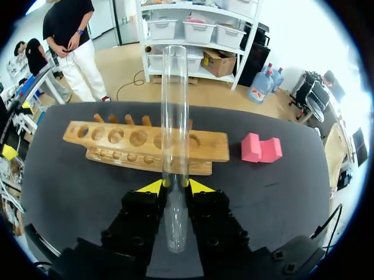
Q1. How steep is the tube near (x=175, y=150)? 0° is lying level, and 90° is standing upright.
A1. 29 degrees

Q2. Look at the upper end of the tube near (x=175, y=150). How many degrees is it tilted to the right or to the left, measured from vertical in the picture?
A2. 0 degrees

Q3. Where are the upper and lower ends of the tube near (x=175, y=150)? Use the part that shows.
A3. (x=176, y=45) and (x=177, y=252)

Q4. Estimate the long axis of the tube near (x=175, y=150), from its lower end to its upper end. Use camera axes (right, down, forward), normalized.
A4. (0.00, -1.00, -0.04)

